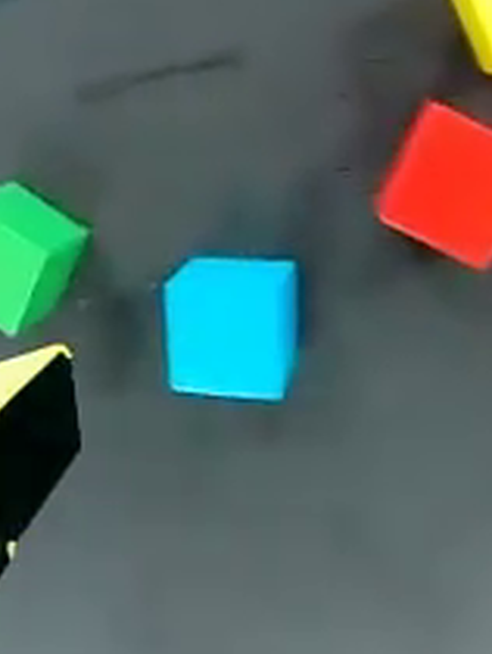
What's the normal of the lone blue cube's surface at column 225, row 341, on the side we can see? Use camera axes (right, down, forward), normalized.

x=-0.19, y=0.28, z=-0.94

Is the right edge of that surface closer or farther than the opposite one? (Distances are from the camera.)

closer

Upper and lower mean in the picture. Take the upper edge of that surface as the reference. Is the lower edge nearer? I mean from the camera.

no

